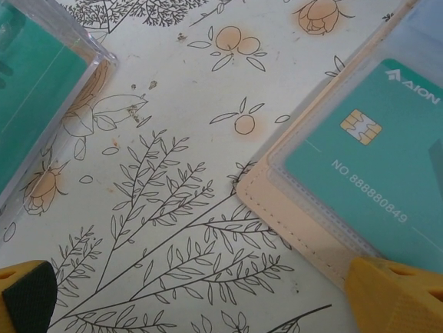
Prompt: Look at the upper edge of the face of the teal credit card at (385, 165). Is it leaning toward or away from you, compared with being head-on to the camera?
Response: Away

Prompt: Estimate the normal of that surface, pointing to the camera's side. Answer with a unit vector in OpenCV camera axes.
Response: [-0.15, -0.28, -0.95]

